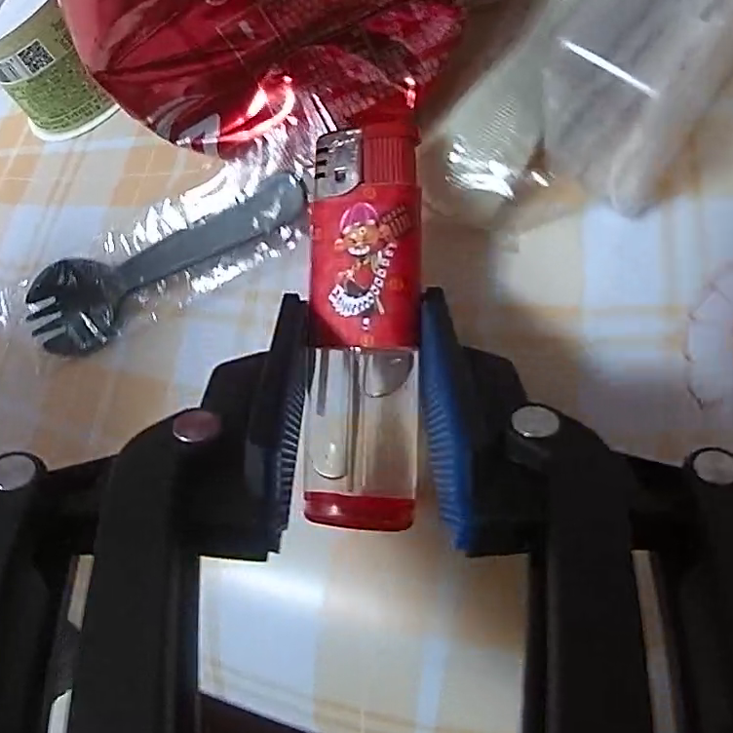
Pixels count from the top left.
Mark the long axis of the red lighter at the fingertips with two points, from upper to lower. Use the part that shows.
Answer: (368, 121) and (358, 529)
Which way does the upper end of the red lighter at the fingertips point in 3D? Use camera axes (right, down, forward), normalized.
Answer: x=0.02, y=-1.00, z=-0.08
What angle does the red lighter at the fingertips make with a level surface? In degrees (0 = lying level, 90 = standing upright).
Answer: 18°
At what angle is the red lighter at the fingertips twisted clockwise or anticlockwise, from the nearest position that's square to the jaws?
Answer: clockwise by 1°
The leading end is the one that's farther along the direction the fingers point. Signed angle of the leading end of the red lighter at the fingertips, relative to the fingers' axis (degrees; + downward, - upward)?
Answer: -60
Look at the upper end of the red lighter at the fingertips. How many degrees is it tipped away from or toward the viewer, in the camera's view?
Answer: toward by 1°
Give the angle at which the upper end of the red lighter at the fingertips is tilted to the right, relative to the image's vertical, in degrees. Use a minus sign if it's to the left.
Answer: 1
